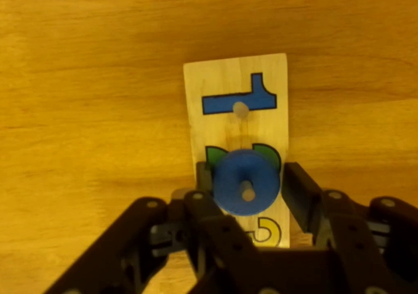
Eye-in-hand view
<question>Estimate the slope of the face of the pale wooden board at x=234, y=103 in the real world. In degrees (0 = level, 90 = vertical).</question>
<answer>1 deg.</answer>
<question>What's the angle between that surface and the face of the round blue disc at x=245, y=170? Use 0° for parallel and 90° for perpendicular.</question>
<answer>7 deg.</answer>
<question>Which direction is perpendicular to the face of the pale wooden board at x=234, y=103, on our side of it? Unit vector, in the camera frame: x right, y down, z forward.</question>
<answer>[0.02, 0.26, -0.97]</answer>
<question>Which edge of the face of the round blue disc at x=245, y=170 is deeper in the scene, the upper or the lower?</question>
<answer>Lower.</answer>
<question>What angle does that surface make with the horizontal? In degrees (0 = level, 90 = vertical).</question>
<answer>8 deg.</answer>
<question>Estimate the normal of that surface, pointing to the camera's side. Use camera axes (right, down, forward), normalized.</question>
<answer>[0.02, 0.14, -0.99]</answer>
